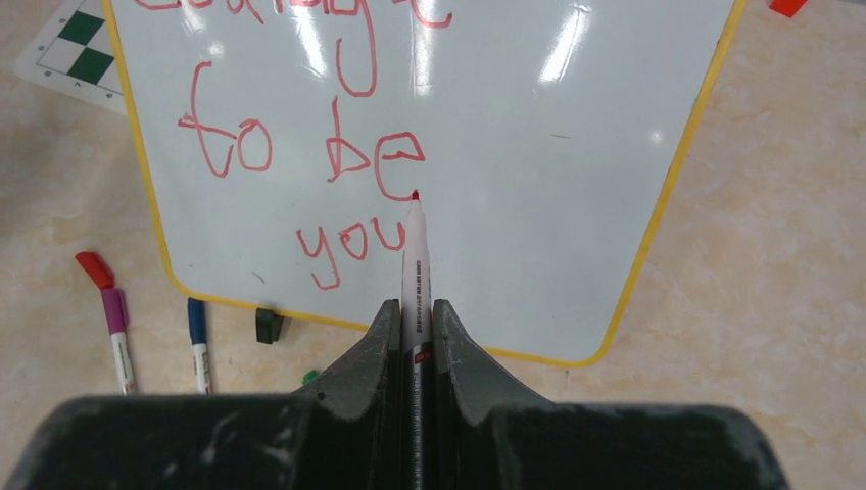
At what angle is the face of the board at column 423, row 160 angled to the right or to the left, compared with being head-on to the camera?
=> 11° left
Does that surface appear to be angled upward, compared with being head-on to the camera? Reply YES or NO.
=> NO
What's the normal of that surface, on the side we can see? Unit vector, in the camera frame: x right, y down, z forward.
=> (-0.16, 0.48, -0.86)
